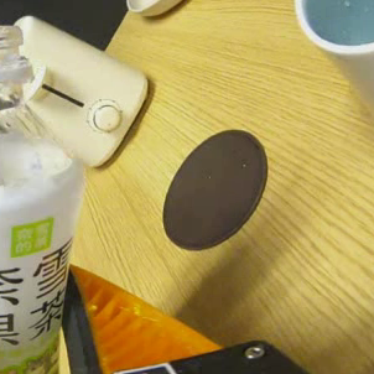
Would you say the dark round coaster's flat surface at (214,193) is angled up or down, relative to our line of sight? Up
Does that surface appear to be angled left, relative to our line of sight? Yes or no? Yes
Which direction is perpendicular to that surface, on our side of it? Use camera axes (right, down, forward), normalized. [-0.70, -0.38, -0.61]
